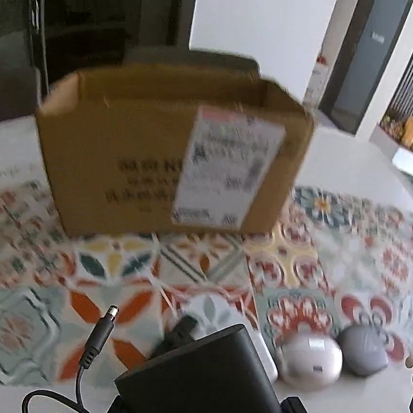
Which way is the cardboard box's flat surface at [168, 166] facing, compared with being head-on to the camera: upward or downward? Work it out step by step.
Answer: Normal (right, down, forward): x=0.10, y=0.65, z=-0.76
Result: downward
